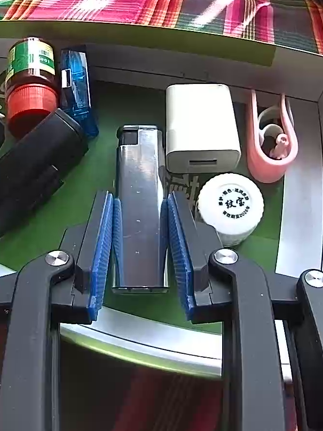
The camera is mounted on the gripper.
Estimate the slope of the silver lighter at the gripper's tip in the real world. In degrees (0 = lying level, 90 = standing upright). 1 degree
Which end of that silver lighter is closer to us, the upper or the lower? lower
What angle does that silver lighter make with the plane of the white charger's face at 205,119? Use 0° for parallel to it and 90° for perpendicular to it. 1 degree
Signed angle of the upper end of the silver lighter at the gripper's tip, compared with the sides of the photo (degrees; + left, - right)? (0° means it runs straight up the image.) 2
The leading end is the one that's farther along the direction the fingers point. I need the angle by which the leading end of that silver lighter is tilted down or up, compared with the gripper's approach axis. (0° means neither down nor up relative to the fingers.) up by 37 degrees
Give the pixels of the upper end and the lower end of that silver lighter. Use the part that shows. 137,125 and 142,292
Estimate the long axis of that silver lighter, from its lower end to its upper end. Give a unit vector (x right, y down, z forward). [-0.06, -0.93, 0.35]
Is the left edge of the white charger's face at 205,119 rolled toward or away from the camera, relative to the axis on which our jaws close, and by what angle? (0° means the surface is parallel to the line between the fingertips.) away by 5 degrees
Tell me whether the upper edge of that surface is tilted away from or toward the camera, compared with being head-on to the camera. away
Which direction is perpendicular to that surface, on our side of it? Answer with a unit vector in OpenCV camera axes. [-0.01, -0.34, -0.94]
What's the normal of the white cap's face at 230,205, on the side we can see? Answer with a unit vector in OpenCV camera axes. [-0.03, -0.32, -0.95]
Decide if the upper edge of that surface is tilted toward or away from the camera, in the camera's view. away
